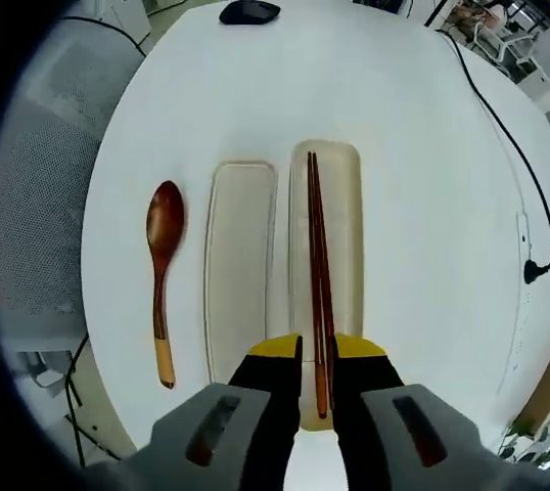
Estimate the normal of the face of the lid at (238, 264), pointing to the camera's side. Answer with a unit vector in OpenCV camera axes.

(-0.05, -0.08, -1.00)

